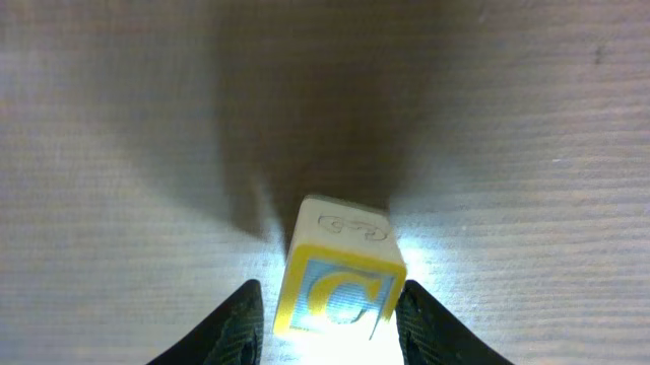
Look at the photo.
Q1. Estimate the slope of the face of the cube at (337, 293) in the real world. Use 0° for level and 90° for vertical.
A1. 10°.

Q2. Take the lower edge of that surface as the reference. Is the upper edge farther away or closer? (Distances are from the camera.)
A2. Closer.

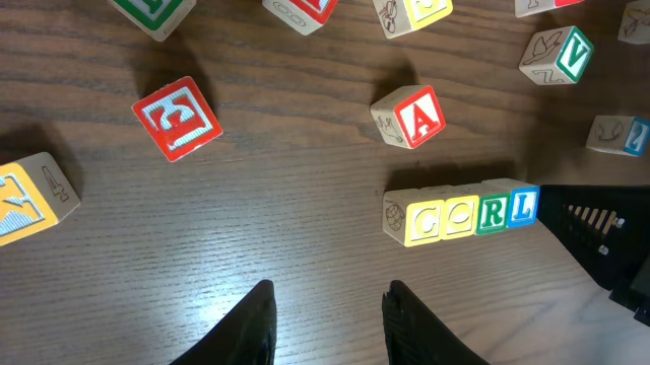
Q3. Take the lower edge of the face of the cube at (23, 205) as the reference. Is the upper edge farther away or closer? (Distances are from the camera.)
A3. Closer.

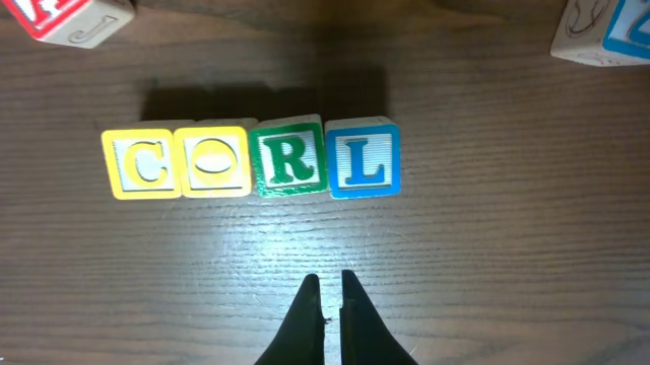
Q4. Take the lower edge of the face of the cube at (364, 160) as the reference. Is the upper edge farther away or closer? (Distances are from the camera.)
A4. Closer.

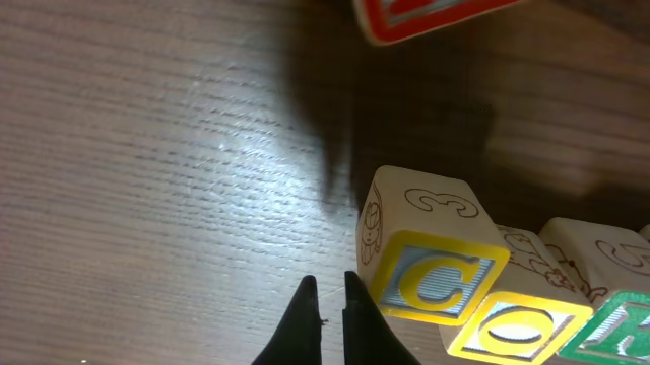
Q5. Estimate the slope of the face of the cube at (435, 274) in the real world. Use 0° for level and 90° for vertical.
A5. 4°.

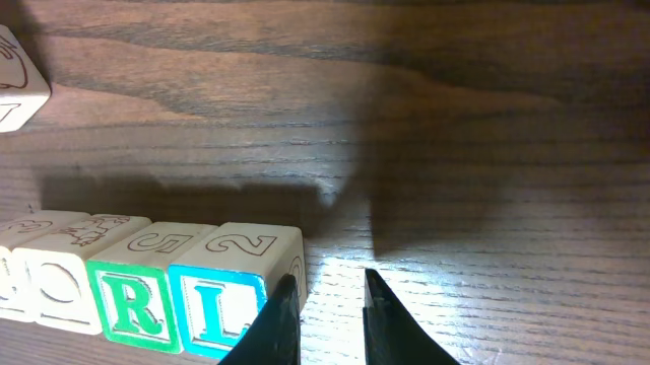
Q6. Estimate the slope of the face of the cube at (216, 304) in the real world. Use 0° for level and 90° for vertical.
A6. 1°.

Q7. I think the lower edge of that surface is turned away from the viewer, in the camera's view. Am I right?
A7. Yes.

